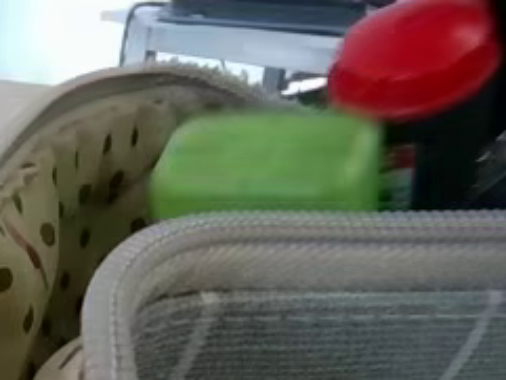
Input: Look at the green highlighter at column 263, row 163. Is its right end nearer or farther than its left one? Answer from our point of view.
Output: Farther
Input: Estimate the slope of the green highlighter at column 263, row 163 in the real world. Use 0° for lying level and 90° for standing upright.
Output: 7 degrees
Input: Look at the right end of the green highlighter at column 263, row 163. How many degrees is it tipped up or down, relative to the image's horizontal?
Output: 3 degrees up
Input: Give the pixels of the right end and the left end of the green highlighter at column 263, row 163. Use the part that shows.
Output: column 386, row 157 and column 151, row 169
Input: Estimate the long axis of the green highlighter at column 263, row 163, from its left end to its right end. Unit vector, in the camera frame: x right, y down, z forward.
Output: [0.99, 0.02, 0.13]
